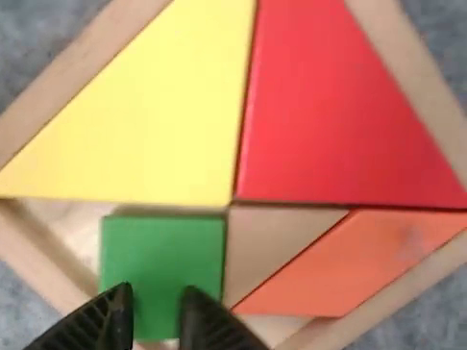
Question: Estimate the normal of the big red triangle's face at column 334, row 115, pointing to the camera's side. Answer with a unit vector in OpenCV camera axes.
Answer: [0.20, 0.20, -0.96]

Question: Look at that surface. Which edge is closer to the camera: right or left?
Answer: the left edge

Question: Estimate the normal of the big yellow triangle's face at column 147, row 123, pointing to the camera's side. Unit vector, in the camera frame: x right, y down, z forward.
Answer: [0.16, 0.19, -0.97]

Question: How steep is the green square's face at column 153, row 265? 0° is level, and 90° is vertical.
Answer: 12°

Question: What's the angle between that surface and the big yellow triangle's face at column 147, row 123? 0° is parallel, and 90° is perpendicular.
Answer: 11°

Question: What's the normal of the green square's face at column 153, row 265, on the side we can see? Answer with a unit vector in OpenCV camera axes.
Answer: [0.14, 0.01, -0.99]

